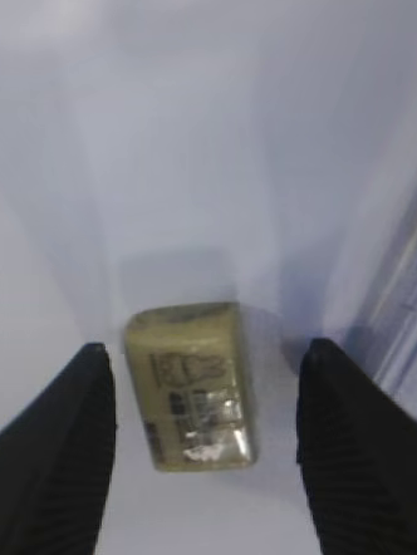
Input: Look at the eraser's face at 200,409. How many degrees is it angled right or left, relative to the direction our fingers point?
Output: Left by 12°.
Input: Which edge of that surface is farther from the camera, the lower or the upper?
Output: The lower edge.
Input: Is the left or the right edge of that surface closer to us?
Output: The right edge.
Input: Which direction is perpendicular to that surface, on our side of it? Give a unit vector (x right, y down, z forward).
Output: [-0.17, 0.34, -0.92]
